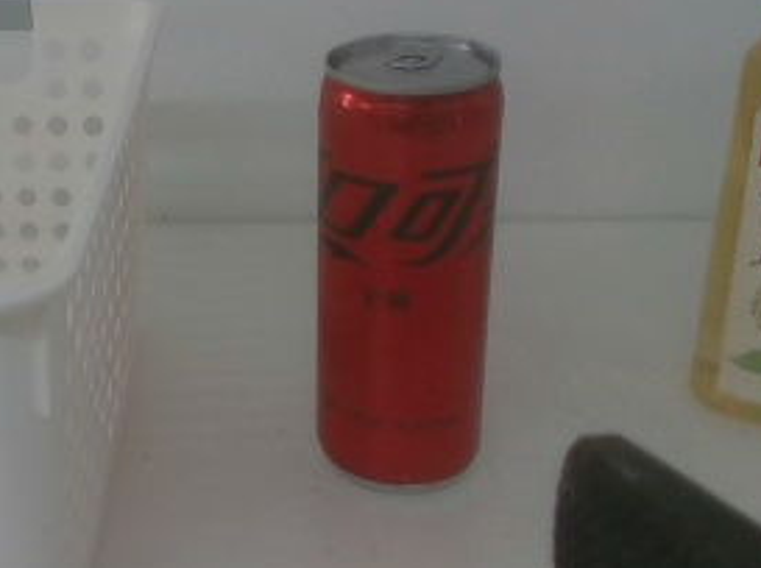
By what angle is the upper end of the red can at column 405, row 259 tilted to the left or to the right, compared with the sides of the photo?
1 deg right.
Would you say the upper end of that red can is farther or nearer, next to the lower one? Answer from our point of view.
Nearer.
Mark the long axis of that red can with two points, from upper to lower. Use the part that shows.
column 409, row 34 and column 403, row 486
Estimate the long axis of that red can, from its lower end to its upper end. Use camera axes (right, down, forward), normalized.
[0.01, -0.84, -0.54]
